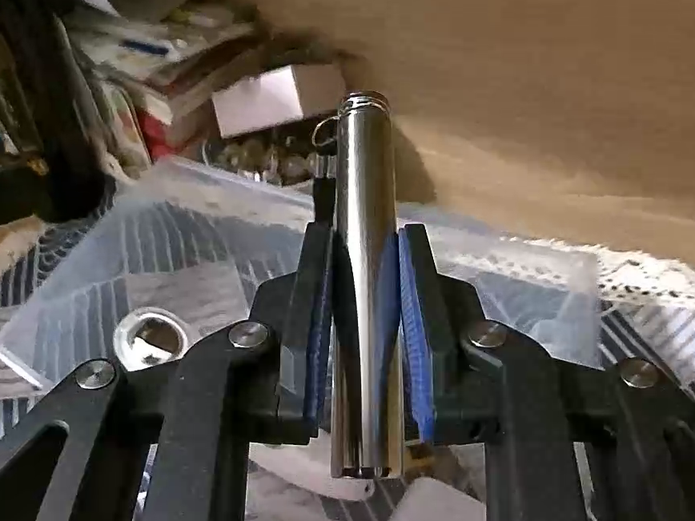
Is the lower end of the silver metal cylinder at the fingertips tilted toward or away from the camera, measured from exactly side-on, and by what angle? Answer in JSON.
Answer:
{"direction": "toward", "degrees": 22}
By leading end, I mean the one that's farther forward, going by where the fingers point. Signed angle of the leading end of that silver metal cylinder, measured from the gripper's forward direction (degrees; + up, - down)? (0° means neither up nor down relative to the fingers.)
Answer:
37
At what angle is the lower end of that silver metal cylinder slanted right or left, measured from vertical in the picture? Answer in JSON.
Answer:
{"direction": "right", "degrees": 1}
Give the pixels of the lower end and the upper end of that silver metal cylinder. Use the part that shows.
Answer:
(368, 477) and (364, 92)
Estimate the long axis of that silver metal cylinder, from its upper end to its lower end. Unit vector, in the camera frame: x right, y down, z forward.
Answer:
(-0.01, 0.93, -0.37)
